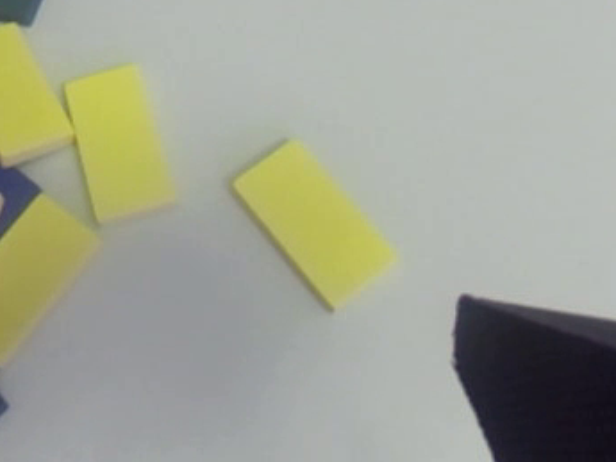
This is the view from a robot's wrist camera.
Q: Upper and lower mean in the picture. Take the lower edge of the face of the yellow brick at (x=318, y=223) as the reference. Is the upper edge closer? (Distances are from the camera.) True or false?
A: false
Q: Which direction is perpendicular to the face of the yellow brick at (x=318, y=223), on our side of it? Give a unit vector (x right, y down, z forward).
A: (0.05, -0.30, -0.95)
